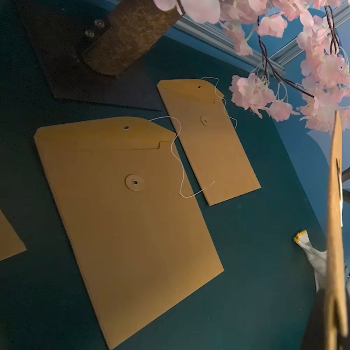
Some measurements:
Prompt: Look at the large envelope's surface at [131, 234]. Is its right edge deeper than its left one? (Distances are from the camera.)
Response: Yes

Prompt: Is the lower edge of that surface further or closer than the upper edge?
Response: Closer

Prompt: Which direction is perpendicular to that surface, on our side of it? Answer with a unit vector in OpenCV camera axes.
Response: (0.56, -0.36, -0.74)

